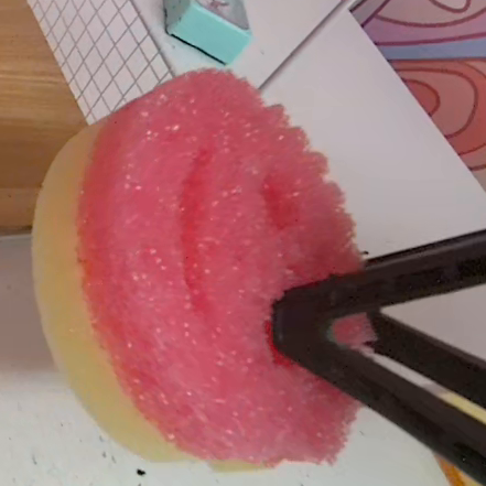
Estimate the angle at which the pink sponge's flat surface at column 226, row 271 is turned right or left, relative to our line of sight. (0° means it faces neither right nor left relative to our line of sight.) 49 degrees right
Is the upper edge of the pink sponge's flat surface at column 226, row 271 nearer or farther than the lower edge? farther
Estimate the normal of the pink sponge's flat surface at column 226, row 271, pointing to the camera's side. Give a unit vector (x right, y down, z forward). [0.75, -0.21, -0.62]
